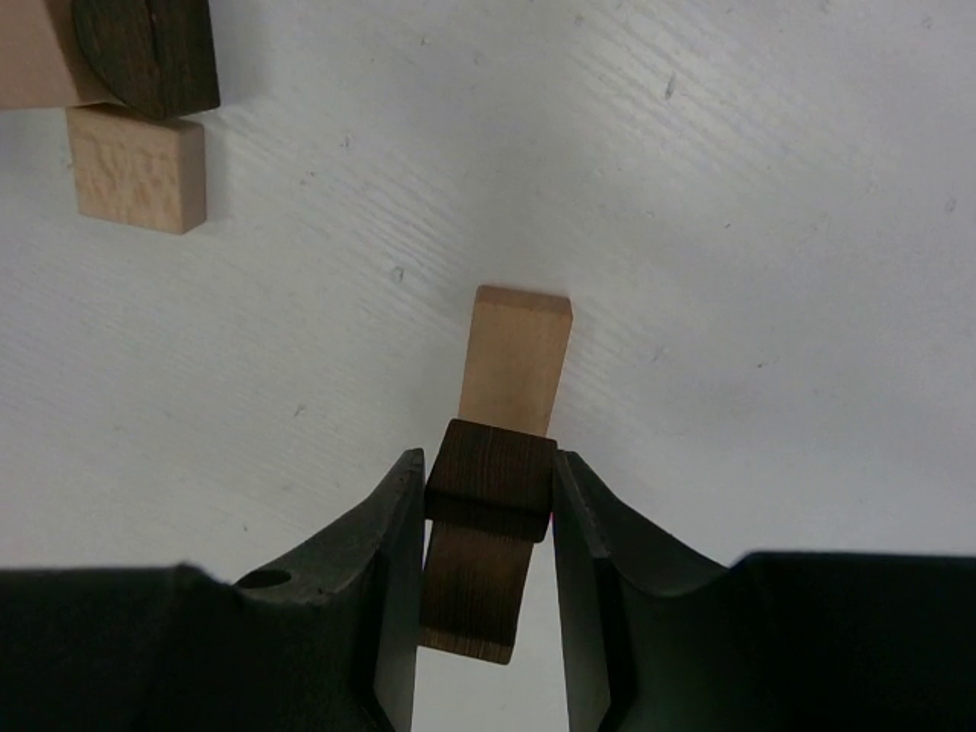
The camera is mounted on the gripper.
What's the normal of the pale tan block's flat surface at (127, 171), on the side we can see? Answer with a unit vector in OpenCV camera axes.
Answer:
[-0.04, 0.49, -0.87]
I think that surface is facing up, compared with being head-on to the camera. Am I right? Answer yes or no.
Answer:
no
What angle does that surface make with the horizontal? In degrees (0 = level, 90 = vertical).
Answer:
1 deg
